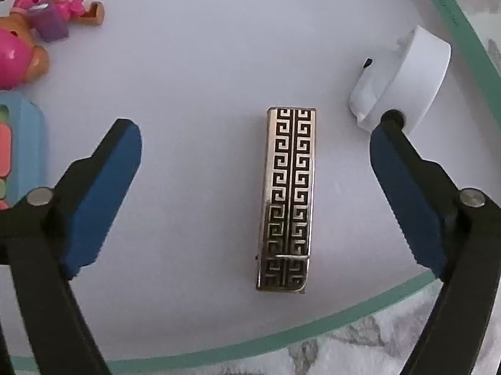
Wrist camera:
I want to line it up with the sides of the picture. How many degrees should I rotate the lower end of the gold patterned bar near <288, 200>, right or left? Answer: Turn it right by 4°
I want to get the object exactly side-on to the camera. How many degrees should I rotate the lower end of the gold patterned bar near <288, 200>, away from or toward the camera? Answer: Turn it away from the camera by 4°
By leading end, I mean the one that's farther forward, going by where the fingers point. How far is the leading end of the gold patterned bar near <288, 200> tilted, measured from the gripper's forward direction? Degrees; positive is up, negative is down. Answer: 44
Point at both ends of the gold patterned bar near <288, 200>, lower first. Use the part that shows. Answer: <281, 292> and <293, 106>
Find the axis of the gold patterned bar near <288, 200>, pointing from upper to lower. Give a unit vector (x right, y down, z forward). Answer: (-0.08, 0.99, -0.10)
